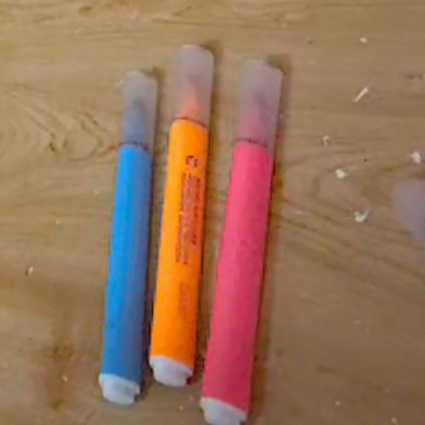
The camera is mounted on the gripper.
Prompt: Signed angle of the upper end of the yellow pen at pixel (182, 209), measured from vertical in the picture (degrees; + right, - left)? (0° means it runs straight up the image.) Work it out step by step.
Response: Ends: upper (194, 45); lower (170, 385)
Result: 4

